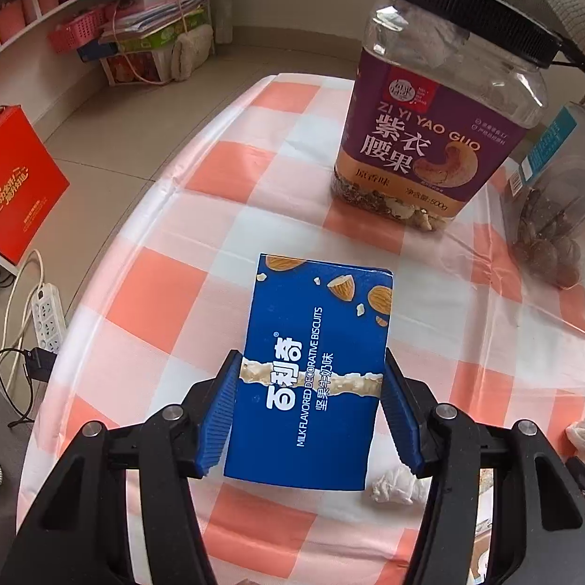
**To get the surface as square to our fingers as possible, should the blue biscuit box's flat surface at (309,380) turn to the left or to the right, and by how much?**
Turn it to the left by 1 degree

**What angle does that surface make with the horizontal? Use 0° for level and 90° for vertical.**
5 degrees

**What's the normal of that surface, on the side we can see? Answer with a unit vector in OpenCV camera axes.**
x=-0.02, y=-0.26, z=-0.96

